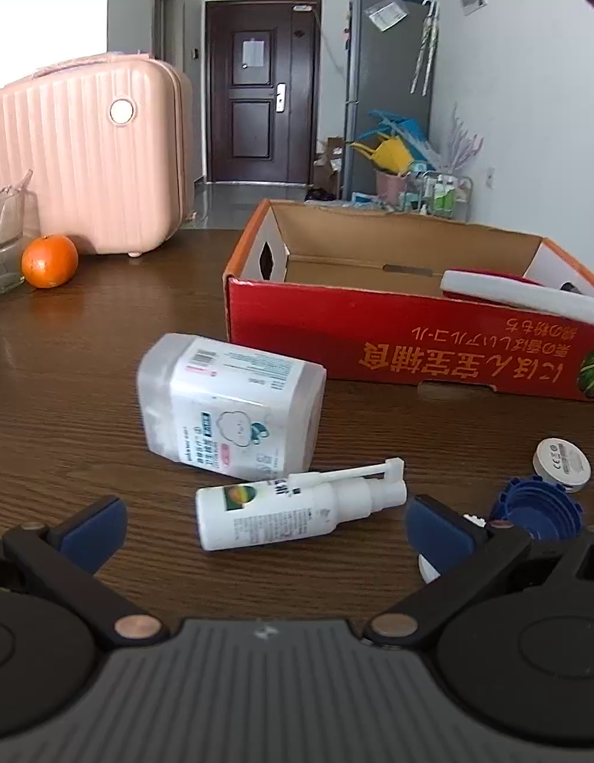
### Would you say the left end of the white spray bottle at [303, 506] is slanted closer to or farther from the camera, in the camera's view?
Closer

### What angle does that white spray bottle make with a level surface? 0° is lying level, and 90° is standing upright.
0°

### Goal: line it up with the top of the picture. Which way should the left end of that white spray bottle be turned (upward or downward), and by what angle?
Turn it up by 13°

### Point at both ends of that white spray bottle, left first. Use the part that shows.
[197, 528] and [407, 479]

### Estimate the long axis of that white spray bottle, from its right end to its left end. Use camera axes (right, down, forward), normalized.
[-0.94, 0.15, -0.30]

